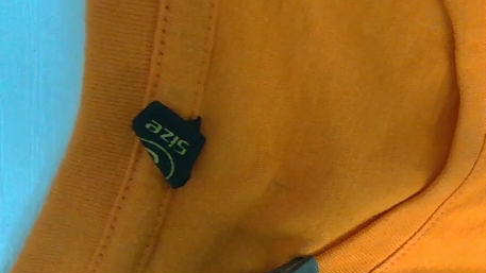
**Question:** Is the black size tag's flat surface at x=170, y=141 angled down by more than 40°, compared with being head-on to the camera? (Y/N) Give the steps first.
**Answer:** Normal (right, down, forward): (0.21, 0.30, -0.93)
Result: N

